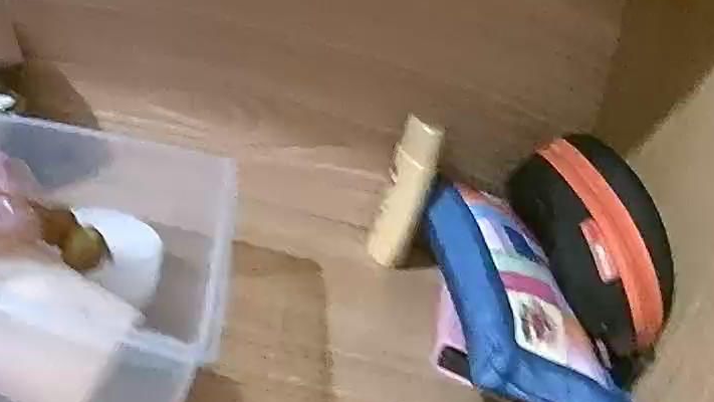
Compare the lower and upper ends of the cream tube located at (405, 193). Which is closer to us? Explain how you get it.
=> Ends: lower (381, 266); upper (426, 119)
Axis, upper to lower (right, down, forward): x=-0.28, y=0.88, z=0.38
Result: The upper end.
